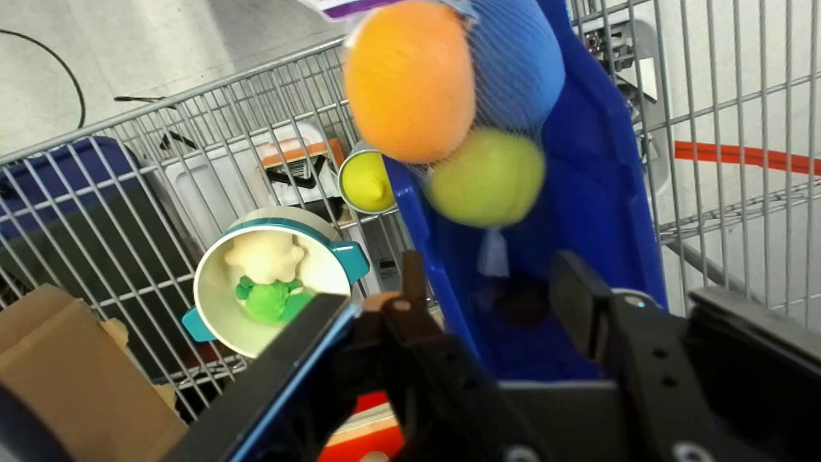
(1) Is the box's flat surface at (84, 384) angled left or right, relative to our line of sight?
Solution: Right.
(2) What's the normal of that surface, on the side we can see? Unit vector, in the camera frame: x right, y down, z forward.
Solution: x=0.87, y=-0.27, z=-0.40
